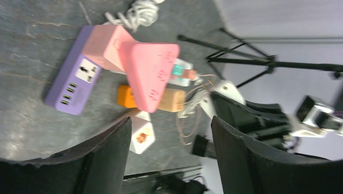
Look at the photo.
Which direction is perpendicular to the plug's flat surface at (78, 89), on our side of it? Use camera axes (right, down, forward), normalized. [0.85, 0.21, -0.49]
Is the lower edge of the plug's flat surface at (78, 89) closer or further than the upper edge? further
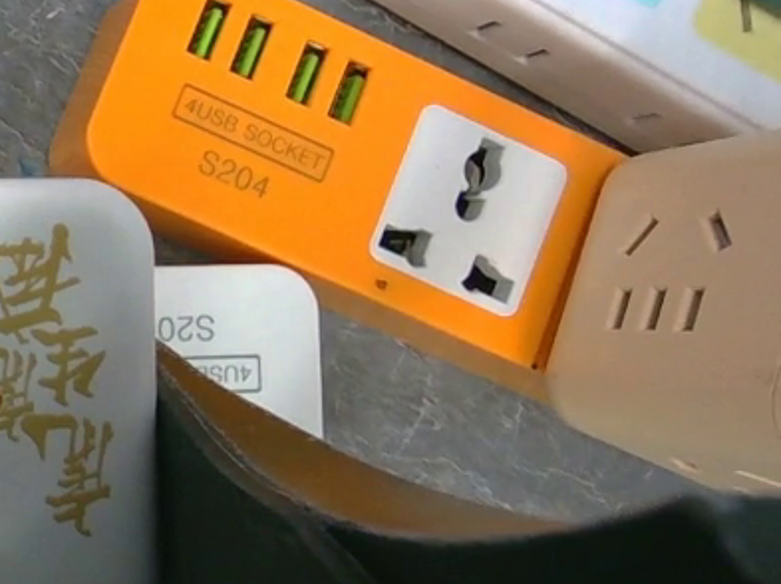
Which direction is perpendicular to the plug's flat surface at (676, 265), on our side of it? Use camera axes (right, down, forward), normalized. [-0.77, -0.34, -0.55]
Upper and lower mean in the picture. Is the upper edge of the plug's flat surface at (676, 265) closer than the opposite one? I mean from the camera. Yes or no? no
